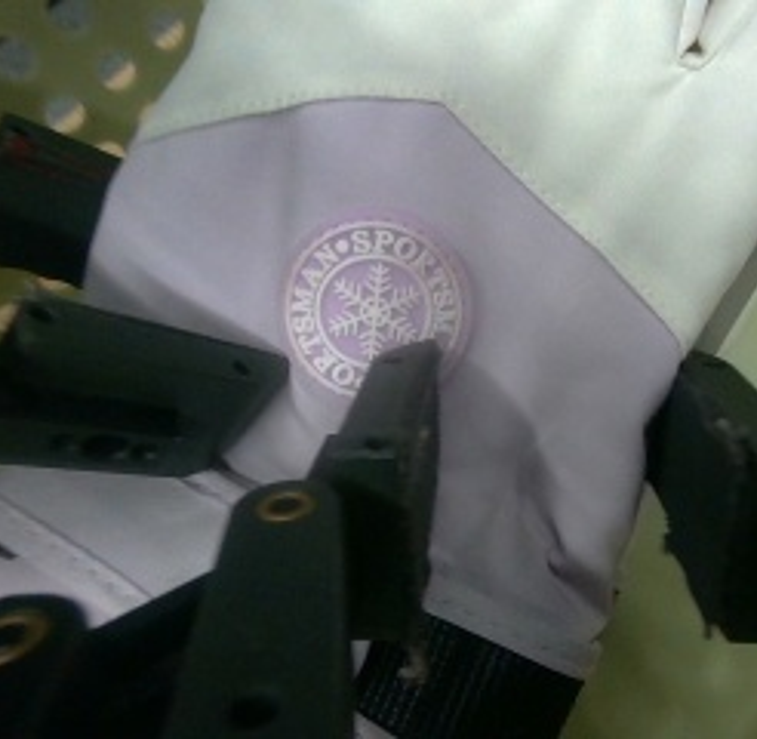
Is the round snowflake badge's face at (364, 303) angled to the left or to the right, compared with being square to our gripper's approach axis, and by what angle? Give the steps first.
Normal (right, down, forward): [-0.14, 0.09, -0.99]
Fingers: [0.14, -0.31, 0.94]
Result: 0°
